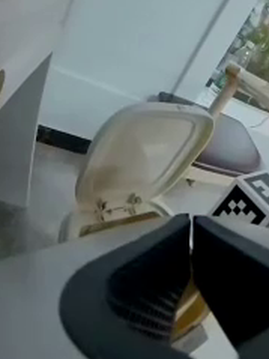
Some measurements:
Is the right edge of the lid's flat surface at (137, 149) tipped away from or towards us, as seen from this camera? away
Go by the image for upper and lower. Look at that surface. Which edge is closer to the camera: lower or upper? upper
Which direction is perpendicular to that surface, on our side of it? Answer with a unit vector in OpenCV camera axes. x=0.39, y=0.85, z=-0.34
